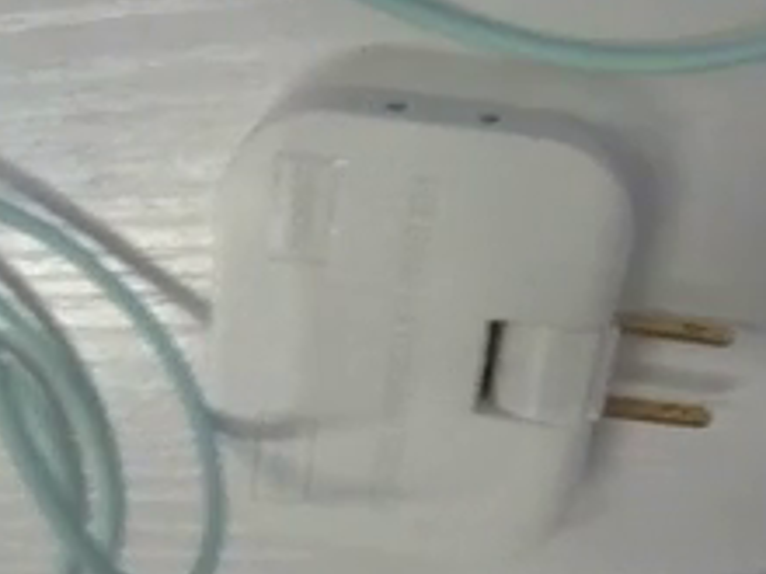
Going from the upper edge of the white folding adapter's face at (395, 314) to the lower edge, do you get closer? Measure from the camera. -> nope
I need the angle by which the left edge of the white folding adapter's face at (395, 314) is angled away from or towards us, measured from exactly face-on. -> 5 degrees away
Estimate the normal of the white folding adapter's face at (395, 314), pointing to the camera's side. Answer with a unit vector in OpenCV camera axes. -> x=-0.09, y=0.30, z=-0.95
